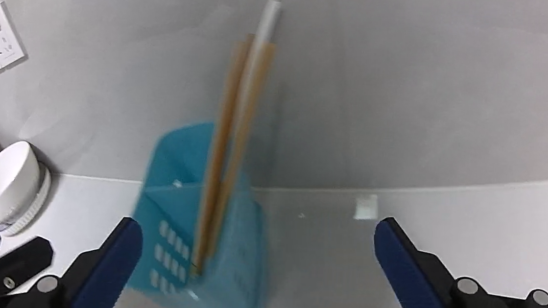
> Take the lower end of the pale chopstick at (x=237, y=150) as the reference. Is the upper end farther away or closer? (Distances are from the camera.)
closer
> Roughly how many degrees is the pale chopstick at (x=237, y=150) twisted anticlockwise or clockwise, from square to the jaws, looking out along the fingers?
17 deg clockwise
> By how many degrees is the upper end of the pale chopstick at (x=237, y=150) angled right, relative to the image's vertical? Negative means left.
16
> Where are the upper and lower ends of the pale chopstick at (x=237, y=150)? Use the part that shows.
(x=270, y=42) and (x=207, y=258)
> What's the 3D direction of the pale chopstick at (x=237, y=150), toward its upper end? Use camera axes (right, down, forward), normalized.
[0.30, -0.94, -0.19]
